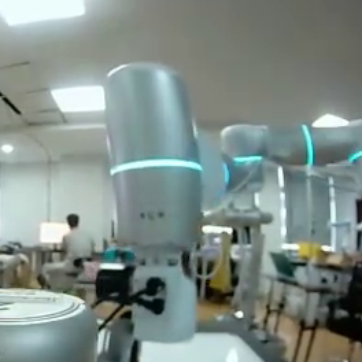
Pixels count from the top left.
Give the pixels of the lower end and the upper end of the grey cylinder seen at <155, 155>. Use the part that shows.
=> <158, 248> and <142, 63>
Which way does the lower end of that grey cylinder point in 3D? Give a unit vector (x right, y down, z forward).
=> [0.04, 0.99, -0.13]
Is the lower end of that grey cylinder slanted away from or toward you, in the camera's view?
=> toward
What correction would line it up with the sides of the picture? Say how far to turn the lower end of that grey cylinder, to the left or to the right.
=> turn it 5° left
